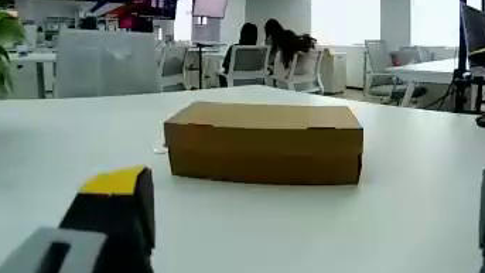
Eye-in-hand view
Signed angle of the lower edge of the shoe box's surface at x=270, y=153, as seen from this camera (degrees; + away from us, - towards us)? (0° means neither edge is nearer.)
26
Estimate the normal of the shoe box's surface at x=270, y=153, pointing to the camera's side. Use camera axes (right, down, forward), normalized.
(-0.17, 0.39, -0.91)
